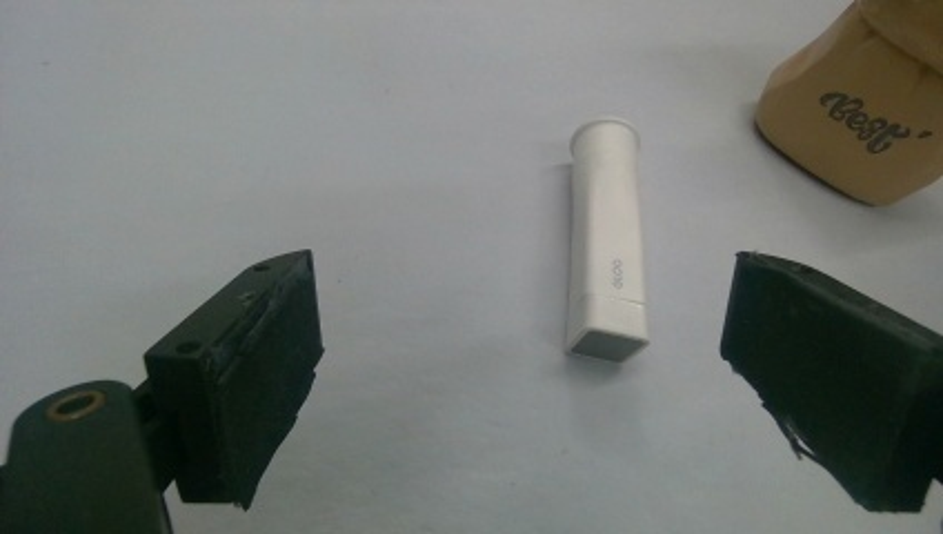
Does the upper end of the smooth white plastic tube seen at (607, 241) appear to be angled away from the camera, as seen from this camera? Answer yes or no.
yes
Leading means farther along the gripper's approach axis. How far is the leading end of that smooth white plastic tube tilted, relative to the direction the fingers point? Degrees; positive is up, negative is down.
39
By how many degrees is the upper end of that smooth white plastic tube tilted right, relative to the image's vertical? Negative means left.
0
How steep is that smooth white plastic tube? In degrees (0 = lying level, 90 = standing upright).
3 deg
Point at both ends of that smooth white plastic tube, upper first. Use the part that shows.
(606, 118) and (608, 361)
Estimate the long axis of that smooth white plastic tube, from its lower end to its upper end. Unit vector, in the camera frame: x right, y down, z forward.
x=0.15, y=-0.83, z=0.54
